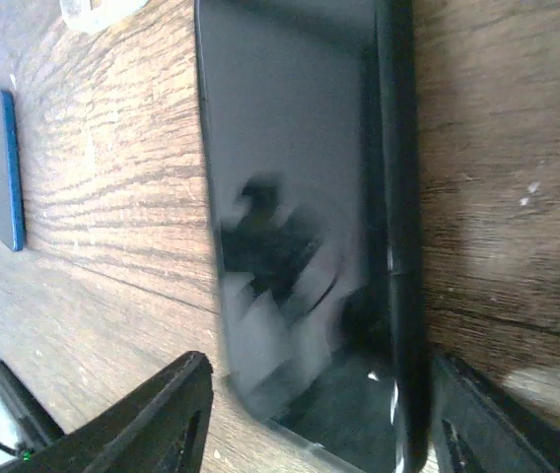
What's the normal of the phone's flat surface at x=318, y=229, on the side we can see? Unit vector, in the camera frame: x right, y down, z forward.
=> x=-0.71, y=0.14, z=-0.69
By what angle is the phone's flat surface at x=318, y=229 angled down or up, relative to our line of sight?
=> 9° down.
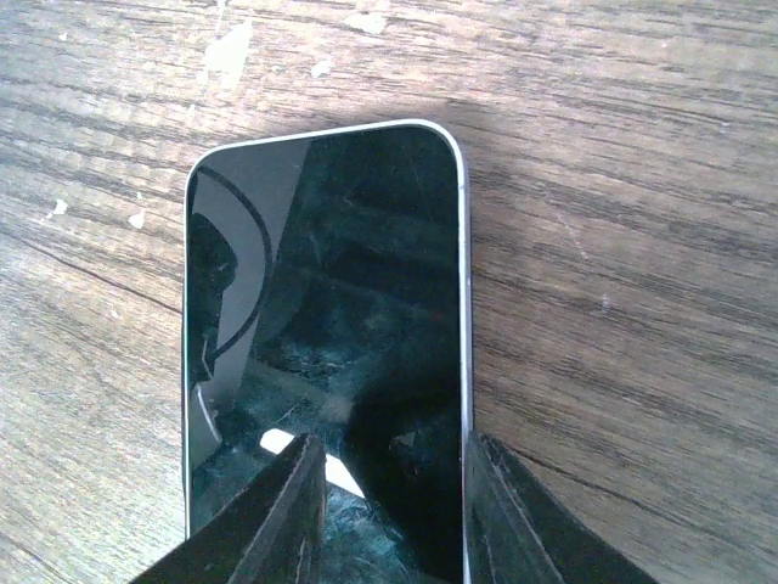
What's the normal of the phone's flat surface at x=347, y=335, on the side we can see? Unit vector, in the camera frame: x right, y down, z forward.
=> x=-0.33, y=0.00, z=-0.94
